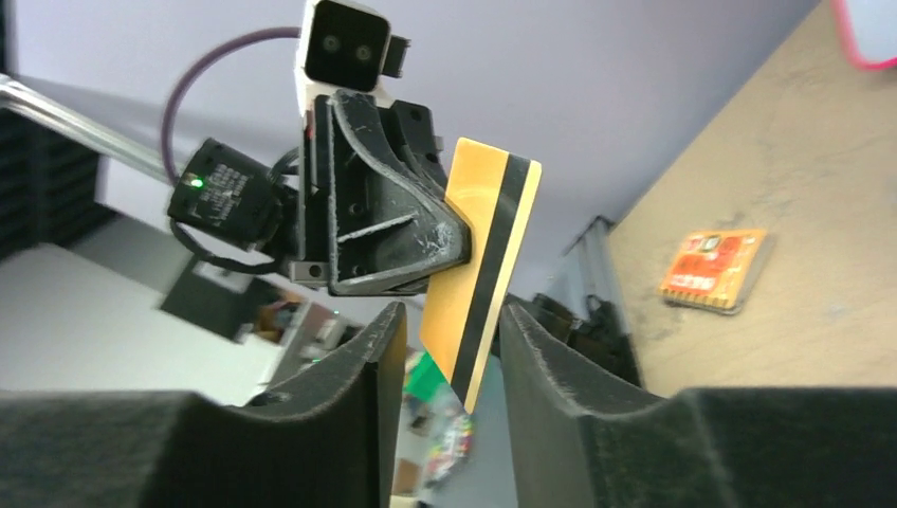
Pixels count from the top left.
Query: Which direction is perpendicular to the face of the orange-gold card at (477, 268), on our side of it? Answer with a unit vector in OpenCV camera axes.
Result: (-0.84, -0.09, -0.54)
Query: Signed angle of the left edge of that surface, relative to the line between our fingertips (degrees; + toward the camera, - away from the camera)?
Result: -56
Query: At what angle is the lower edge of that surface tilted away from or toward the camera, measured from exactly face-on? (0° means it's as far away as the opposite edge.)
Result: Toward by 7°.
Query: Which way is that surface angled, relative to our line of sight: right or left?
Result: Left.
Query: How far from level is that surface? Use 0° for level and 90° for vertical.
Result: 30°.
